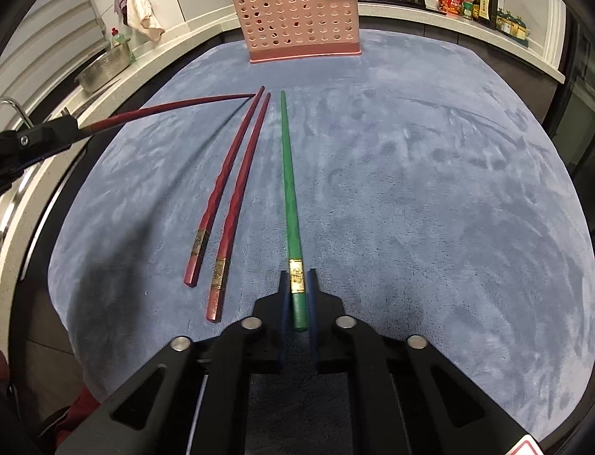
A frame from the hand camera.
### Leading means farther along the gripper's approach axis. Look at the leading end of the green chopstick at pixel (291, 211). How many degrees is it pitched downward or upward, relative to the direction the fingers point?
up by 43°

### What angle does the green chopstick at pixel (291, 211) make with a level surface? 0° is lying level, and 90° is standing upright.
1°

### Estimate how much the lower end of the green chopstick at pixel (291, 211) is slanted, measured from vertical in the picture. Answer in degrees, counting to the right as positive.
5

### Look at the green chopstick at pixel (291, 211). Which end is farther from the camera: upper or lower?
upper

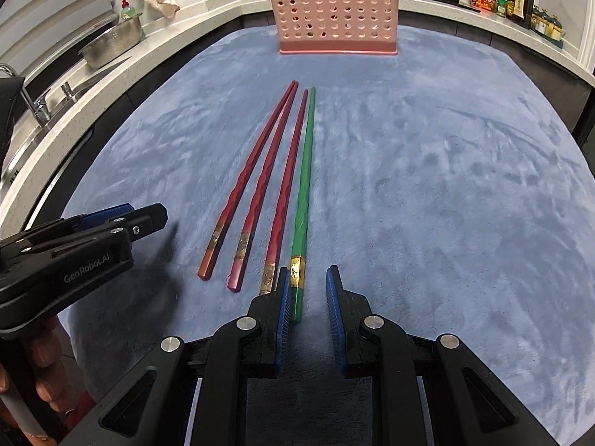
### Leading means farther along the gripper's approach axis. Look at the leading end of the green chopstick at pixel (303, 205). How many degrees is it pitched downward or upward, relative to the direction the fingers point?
up by 42°

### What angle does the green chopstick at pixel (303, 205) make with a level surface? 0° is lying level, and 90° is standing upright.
1°

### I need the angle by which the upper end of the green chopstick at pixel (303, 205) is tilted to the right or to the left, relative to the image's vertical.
right by 5°

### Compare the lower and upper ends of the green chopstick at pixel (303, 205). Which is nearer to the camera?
lower

